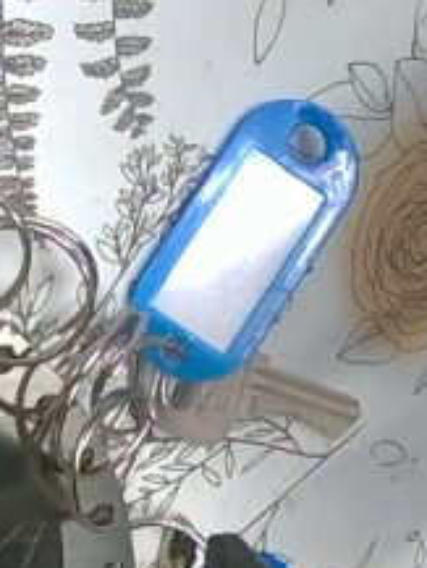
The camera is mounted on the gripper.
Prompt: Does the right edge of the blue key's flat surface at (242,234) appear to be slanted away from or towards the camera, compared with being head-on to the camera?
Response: Away

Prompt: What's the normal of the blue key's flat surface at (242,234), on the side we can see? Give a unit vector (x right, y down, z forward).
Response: x=0.46, y=0.08, z=-0.88

